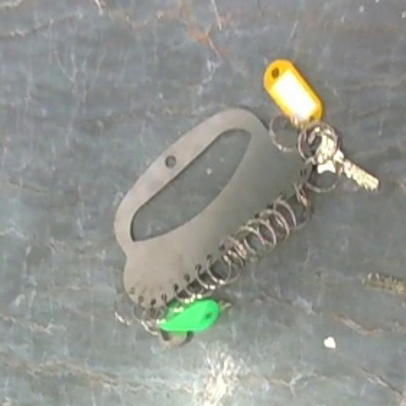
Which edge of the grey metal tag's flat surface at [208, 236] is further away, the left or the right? Left.
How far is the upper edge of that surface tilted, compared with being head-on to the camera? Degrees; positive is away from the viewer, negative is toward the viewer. 16
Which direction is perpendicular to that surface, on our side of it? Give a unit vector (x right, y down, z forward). [-0.44, -0.29, -0.85]
